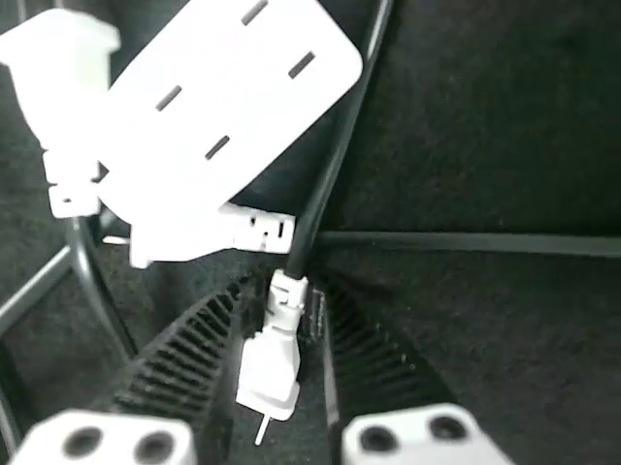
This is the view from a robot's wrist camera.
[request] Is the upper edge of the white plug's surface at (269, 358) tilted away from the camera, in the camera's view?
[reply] no
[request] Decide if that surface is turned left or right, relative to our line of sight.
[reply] left
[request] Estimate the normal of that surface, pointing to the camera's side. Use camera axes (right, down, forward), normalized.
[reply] (-0.13, 0.30, -0.94)
